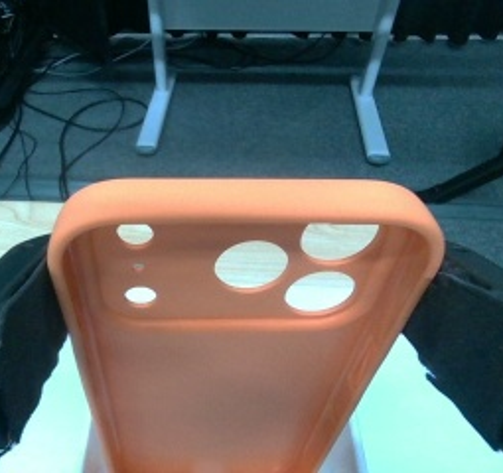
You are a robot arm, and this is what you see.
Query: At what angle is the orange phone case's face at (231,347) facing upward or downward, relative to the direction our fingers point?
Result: 18 deg downward
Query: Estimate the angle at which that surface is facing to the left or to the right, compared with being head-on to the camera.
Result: 6 deg to the right
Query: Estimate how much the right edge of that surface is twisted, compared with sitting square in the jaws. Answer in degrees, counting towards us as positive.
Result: 0
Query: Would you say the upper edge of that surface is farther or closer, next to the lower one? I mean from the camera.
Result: Closer
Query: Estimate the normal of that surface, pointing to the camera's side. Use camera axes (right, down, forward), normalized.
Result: [0.11, 0.59, -0.80]
